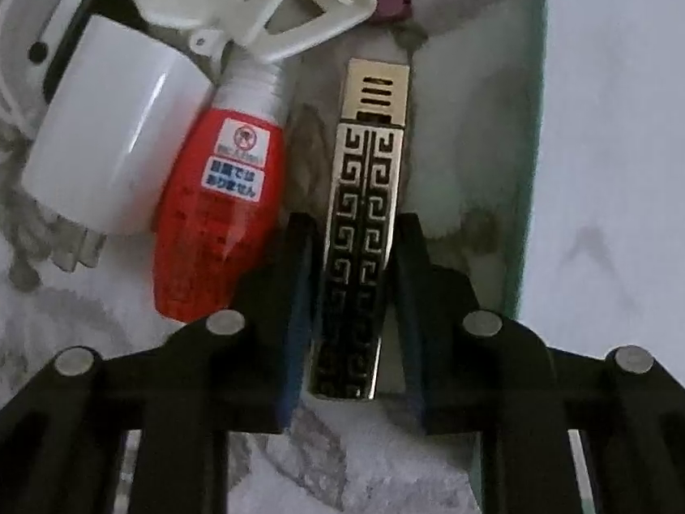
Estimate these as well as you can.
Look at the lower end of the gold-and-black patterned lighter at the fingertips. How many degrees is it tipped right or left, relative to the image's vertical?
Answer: Left by 7°.
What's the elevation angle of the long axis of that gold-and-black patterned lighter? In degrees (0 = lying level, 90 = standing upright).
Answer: 1°.
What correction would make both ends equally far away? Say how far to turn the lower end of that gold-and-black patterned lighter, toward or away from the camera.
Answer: 0°.
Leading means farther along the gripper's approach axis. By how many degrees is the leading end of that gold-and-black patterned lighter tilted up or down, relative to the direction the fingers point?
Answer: Up by 60°.
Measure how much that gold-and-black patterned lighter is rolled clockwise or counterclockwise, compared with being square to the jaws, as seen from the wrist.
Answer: Clockwise by 8°.
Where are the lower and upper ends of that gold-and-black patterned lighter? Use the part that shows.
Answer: column 339, row 398 and column 380, row 61
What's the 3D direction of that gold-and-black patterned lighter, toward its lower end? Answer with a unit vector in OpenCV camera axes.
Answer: [-0.12, 0.99, 0.06]
